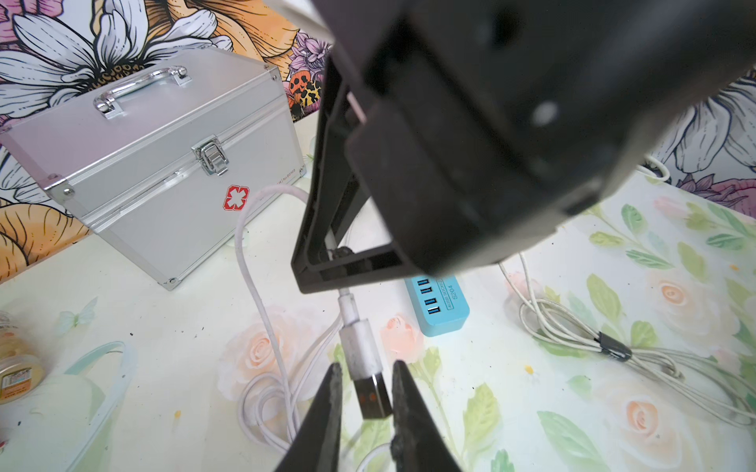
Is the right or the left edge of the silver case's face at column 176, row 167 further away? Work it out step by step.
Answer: Normal (right, down, forward): x=0.83, y=0.43, z=-0.36
Result: Right
